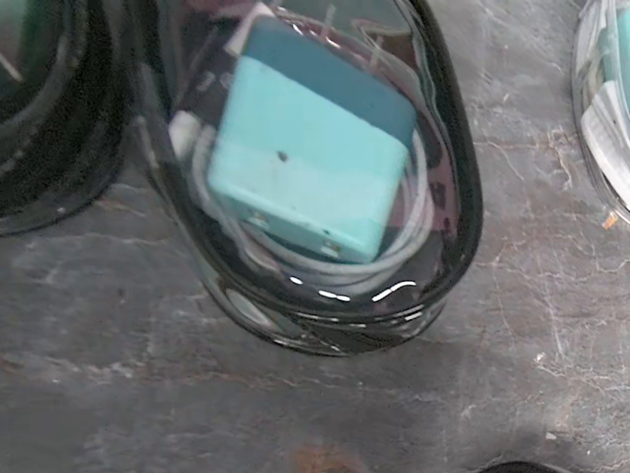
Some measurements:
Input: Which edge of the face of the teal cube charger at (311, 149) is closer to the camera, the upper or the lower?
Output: the lower edge
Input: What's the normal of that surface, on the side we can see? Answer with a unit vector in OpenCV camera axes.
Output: [0.03, -0.27, -0.96]
